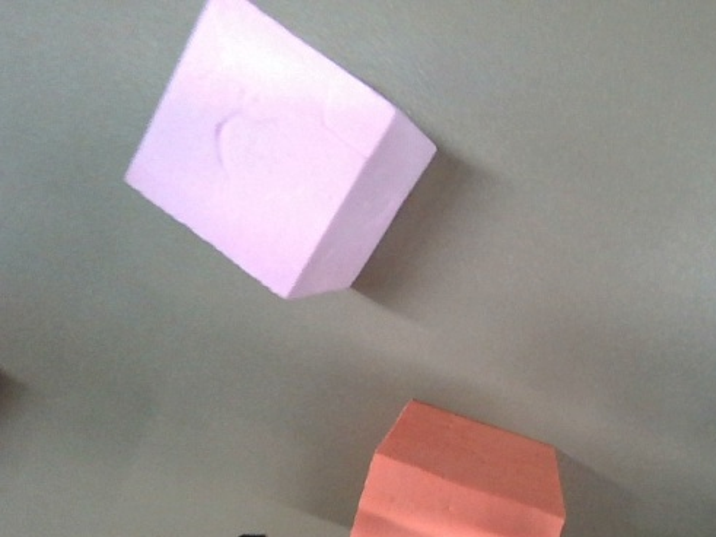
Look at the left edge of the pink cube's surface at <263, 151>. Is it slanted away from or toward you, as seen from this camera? Away from me.
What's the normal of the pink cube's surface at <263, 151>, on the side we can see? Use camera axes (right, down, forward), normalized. [-0.29, 0.05, -0.96]
